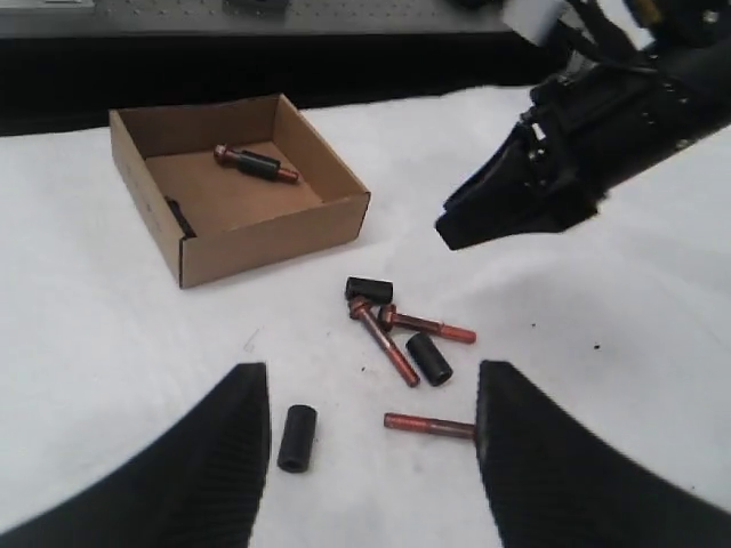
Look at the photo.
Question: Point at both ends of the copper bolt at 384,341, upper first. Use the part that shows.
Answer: 352,299 and 417,384

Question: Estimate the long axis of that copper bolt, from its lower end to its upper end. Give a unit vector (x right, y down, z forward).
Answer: (-0.56, -0.70, 0.45)

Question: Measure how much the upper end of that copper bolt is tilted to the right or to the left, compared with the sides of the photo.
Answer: Left by 37°

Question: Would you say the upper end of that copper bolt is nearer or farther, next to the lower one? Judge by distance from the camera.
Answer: Farther

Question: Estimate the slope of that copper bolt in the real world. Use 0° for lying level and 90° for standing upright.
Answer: 1°

